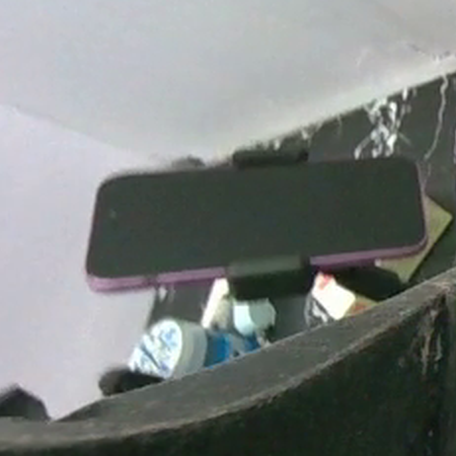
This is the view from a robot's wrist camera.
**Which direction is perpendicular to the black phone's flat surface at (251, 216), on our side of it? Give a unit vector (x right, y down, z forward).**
[-0.14, -0.58, -0.80]

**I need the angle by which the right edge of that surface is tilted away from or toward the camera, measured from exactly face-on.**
9° toward

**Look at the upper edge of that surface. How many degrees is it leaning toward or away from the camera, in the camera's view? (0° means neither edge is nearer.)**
36° away

